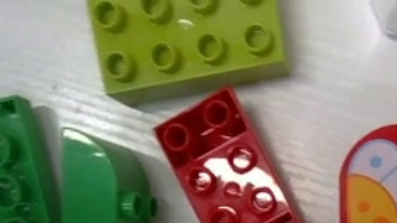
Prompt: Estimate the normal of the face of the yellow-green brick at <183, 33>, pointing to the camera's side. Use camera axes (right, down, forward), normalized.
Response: x=-0.26, y=-0.20, z=-0.94

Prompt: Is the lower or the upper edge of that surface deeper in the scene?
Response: The upper edge

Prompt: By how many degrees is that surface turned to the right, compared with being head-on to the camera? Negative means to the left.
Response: -17

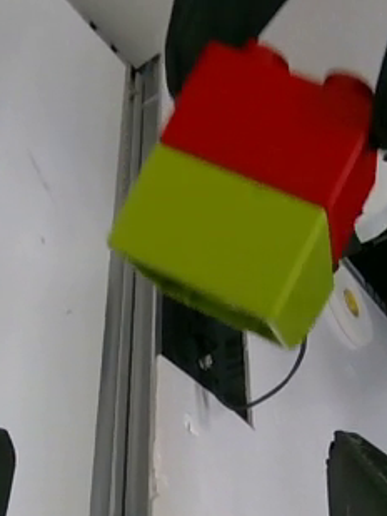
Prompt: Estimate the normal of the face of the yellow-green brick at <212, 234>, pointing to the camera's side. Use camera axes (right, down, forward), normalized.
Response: x=-0.25, y=-0.24, z=-0.94

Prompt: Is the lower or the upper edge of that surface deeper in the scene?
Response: The upper edge

